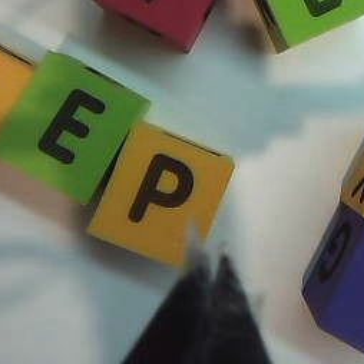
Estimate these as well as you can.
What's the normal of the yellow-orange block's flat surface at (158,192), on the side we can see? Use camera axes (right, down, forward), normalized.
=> x=-0.02, y=0.11, z=-0.99
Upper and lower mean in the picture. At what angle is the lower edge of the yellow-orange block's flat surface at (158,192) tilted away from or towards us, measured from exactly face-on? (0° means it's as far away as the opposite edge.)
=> 7 degrees away
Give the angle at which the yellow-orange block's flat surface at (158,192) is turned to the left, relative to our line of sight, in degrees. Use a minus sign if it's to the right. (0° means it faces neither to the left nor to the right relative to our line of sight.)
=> 3
